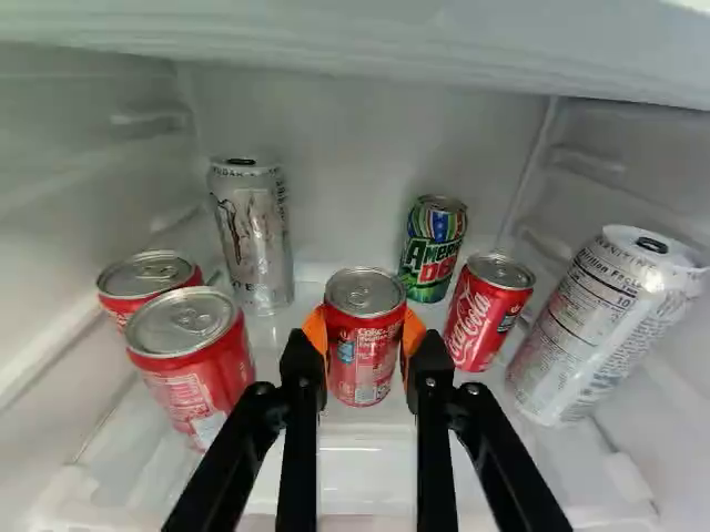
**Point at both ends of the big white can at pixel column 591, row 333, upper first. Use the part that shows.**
column 659, row 233 and column 530, row 419

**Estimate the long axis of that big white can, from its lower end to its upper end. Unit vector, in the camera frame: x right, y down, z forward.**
(0.07, -0.87, -0.48)

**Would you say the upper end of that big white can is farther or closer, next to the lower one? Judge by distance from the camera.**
closer

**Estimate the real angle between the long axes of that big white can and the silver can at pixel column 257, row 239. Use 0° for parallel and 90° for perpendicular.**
2 deg

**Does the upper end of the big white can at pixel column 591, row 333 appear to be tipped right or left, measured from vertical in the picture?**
right

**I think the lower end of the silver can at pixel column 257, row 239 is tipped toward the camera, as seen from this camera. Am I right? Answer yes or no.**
no

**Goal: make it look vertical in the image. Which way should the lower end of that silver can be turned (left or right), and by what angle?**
turn it left by 10 deg

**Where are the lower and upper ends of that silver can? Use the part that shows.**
column 269, row 314 and column 243, row 156

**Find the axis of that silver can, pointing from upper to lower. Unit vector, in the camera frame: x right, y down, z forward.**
(-0.05, 0.86, 0.51)

